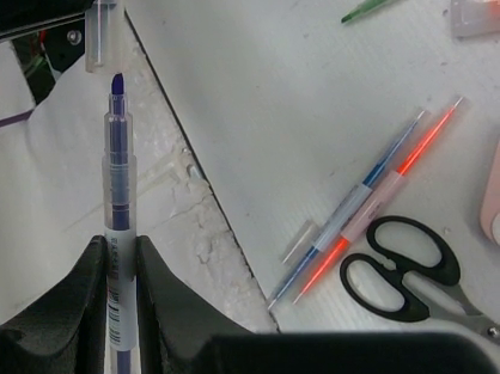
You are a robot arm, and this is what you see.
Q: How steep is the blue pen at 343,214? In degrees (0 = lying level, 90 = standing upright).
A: 1°
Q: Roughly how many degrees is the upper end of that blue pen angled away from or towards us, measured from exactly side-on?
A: 7° towards us
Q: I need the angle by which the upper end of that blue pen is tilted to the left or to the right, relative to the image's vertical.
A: 38° to the right
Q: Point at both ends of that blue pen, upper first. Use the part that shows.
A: 423,111 and 268,308
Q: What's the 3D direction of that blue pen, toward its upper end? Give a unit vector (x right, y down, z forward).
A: x=0.56, y=-0.81, z=-0.17
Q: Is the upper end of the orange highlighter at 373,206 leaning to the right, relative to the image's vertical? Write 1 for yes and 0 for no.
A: 1
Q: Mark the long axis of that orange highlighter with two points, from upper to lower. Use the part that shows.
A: 462,97 and 294,303
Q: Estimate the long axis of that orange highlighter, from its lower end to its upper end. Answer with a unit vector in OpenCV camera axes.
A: x=0.56, y=-0.81, z=-0.17
